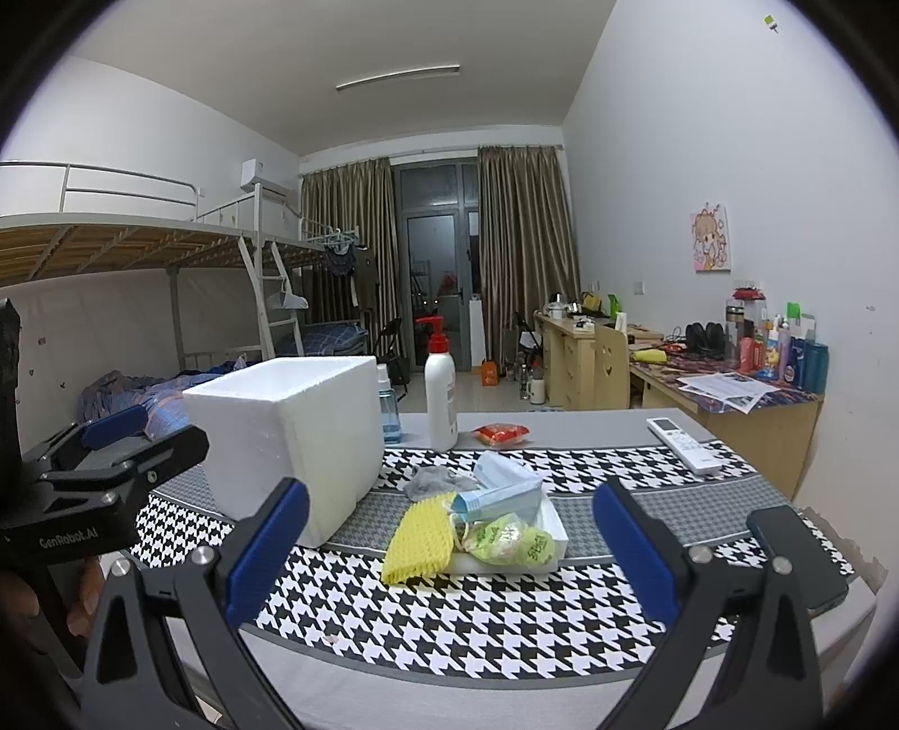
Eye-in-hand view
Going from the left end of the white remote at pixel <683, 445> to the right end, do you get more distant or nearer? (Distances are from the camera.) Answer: nearer
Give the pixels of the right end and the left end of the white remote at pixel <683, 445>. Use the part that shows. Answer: <716, 475> and <649, 415>
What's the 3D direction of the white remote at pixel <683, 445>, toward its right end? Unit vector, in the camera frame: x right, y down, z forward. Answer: (-0.11, 0.20, -0.97)
